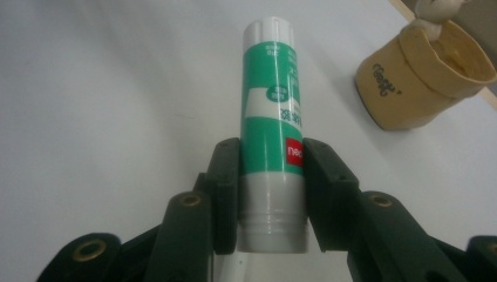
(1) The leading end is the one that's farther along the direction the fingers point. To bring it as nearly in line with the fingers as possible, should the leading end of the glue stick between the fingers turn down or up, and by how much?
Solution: turn it down by 51°
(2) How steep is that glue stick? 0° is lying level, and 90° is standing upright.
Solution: 7°
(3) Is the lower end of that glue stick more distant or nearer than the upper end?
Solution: nearer
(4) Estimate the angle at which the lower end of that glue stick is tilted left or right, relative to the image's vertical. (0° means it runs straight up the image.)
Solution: right by 2°
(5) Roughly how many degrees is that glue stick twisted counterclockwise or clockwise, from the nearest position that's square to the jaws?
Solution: 0°
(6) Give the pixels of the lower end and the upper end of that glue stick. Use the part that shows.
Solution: column 274, row 252 and column 266, row 17
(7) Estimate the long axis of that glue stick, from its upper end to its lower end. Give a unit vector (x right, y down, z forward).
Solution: [0.00, 0.93, -0.38]
